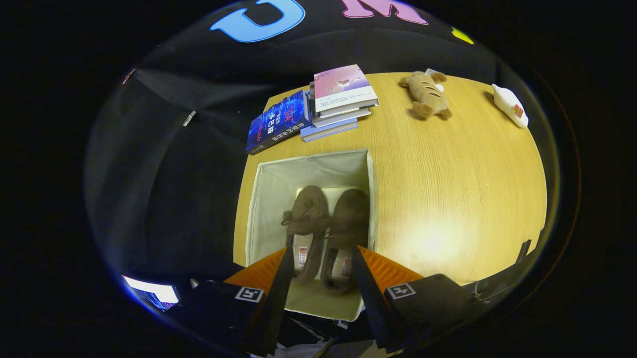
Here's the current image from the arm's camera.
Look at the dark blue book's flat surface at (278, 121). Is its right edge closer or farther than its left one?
closer
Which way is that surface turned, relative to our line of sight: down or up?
up
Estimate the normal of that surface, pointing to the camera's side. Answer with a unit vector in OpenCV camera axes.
[-0.53, -0.24, -0.81]
